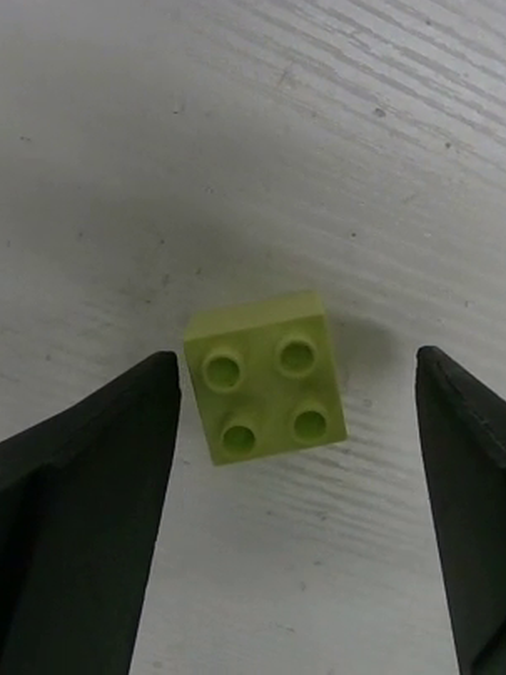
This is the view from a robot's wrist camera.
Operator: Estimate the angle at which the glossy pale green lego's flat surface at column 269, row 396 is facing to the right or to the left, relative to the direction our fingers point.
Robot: 4 degrees right
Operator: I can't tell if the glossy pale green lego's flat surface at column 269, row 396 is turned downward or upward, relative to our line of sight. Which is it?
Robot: down
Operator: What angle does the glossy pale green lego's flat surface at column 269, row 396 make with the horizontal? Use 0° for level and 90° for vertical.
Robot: 2 degrees
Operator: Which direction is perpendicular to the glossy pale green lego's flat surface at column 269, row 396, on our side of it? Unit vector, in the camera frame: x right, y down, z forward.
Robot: x=-0.05, y=0.32, z=-0.95
